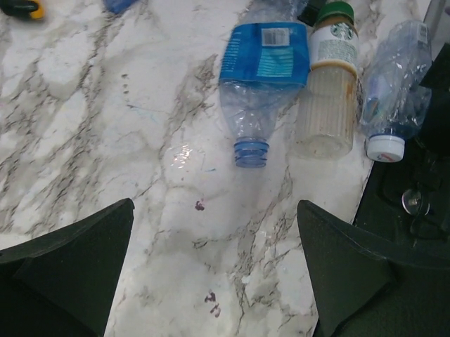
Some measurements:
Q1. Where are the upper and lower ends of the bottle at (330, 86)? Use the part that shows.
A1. (338, 1) and (323, 158)

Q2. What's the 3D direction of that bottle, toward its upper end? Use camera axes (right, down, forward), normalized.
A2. [0.19, -0.95, 0.26]

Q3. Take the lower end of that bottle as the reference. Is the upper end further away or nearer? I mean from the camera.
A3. further away

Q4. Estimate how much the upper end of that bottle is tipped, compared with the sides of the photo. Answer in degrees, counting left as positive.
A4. -6

